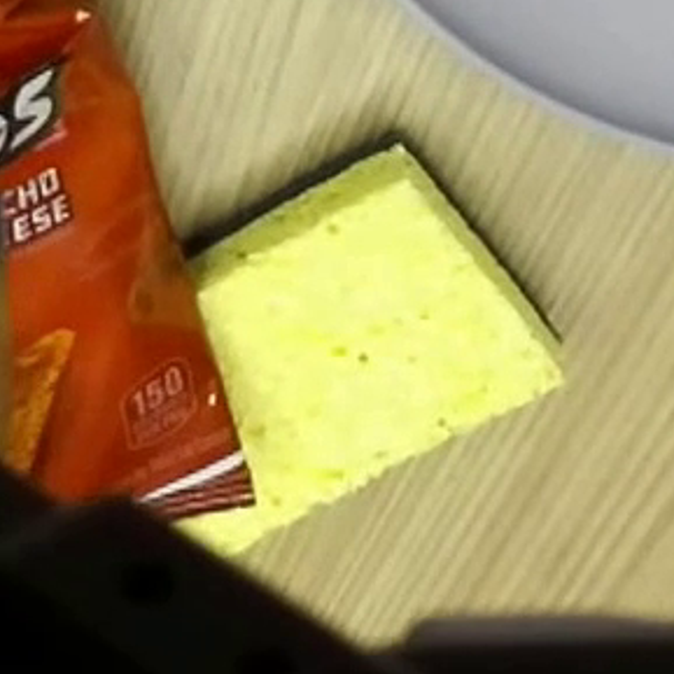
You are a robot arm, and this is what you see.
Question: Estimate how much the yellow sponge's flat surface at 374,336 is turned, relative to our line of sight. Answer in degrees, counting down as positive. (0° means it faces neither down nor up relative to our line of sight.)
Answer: 40

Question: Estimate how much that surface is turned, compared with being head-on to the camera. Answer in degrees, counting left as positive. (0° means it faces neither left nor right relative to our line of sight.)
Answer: -6

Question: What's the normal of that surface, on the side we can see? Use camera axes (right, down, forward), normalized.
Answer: x=0.06, y=0.64, z=-0.76

